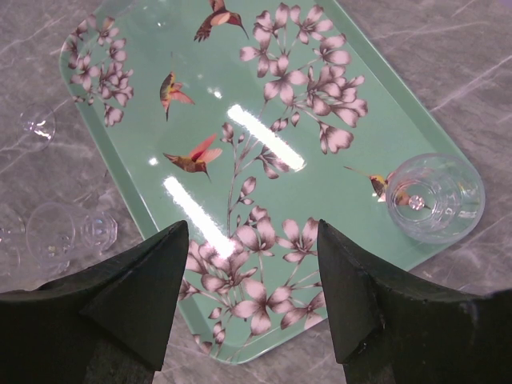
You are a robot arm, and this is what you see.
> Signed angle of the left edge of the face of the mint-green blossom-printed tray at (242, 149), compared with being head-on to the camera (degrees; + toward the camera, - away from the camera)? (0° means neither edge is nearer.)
-20
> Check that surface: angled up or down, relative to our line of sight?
Up
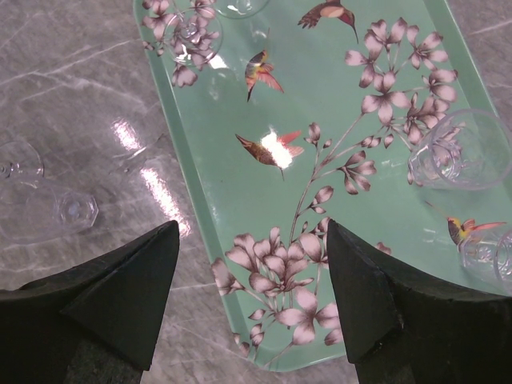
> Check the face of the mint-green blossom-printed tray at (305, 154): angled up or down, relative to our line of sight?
Up
